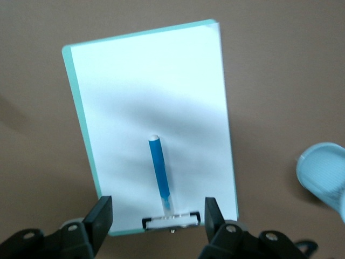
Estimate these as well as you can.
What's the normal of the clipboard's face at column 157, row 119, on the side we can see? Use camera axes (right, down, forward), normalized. (-0.03, 0.18, -0.98)
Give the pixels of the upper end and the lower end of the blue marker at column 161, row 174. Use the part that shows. column 152, row 135 and column 169, row 216
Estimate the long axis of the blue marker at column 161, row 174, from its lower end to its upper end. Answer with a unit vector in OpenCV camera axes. (-0.17, -0.95, -0.26)
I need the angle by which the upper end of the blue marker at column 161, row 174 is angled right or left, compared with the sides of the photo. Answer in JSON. {"direction": "left", "degrees": 12}
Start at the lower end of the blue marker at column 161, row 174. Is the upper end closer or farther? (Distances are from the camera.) Closer.
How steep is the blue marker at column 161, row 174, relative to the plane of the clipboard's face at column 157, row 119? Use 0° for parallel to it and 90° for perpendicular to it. 5 degrees.
